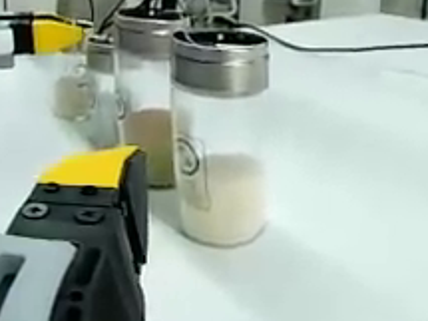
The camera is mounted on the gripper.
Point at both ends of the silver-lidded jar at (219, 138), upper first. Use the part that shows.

(225, 29) and (219, 246)

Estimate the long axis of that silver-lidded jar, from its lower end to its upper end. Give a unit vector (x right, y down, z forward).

[0.04, -0.88, -0.47]

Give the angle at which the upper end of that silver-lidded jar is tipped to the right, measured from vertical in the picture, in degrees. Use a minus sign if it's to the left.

1

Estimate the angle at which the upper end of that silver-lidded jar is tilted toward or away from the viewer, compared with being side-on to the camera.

27° toward the viewer

